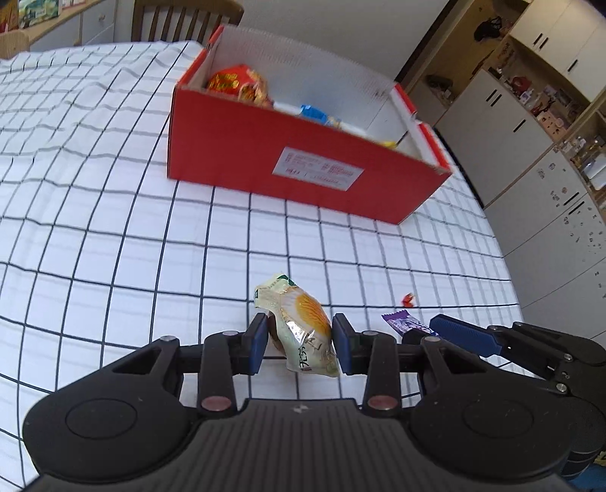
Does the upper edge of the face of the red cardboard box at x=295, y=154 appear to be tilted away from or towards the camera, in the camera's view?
Towards the camera.
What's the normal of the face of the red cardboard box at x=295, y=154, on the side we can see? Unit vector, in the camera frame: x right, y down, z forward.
x=0.03, y=0.88, z=-0.47
